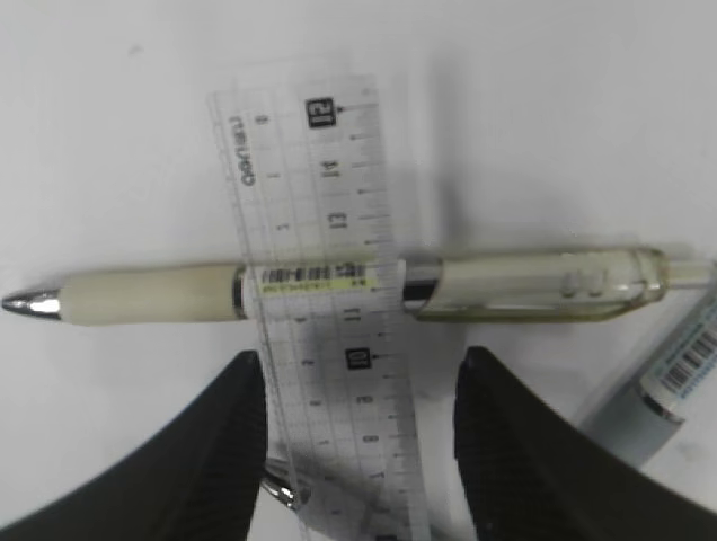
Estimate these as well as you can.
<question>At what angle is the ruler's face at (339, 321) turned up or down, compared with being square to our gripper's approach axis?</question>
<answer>Up by 3°.</answer>
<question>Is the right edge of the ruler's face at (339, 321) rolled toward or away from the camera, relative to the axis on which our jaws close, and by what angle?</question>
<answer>Toward the camera by 6°.</answer>
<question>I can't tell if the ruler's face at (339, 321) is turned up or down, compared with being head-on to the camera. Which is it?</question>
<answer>Down.</answer>
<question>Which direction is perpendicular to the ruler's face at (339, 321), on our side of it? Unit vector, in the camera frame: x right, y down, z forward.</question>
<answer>(-0.08, 0.39, -0.92)</answer>
